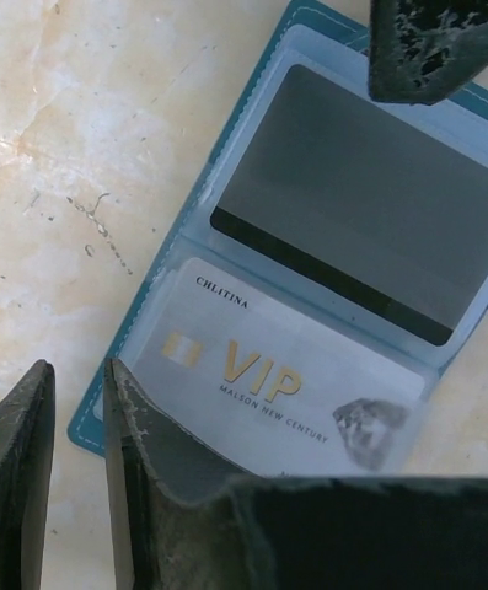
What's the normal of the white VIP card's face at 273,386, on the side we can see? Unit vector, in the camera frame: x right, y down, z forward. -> (0.32, 0.02, -0.95)
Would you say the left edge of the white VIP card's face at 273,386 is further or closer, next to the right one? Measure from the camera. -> closer
